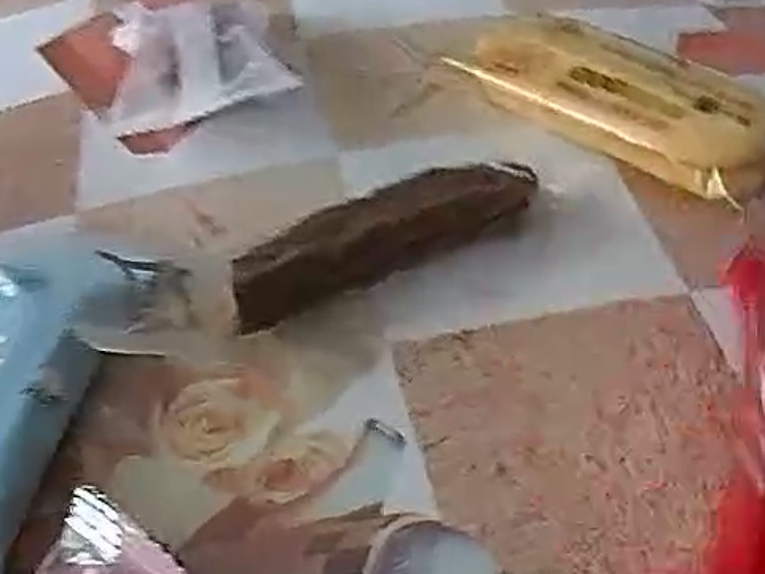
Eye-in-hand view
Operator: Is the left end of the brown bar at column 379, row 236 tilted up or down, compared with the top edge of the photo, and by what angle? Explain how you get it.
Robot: Ends: left column 225, row 302; right column 537, row 178
Result: Down by 22 degrees.
